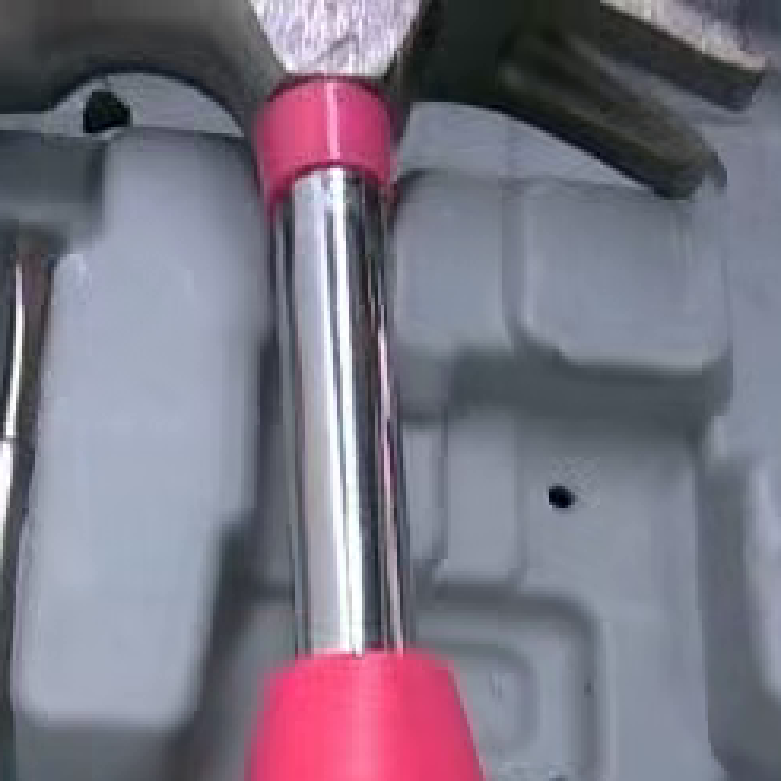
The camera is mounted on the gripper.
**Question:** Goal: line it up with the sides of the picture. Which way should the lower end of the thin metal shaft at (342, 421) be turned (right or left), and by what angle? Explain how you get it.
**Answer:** Ends: lower (354, 652); upper (327, 169)
Result: Turn it 3° left.

